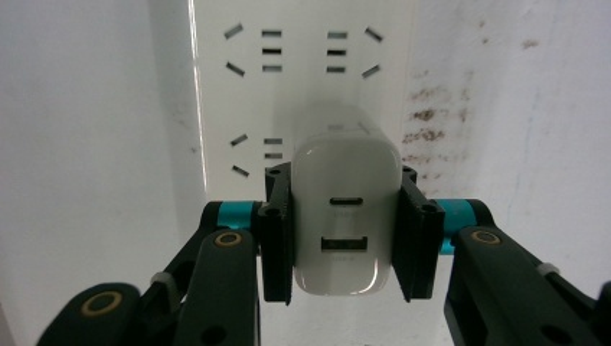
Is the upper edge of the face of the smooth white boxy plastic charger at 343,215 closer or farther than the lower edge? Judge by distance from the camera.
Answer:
closer
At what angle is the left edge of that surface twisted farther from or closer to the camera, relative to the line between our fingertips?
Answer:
0°
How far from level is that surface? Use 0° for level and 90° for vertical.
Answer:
4°
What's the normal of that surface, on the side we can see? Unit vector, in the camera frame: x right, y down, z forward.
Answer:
x=0.01, y=0.29, z=-0.96
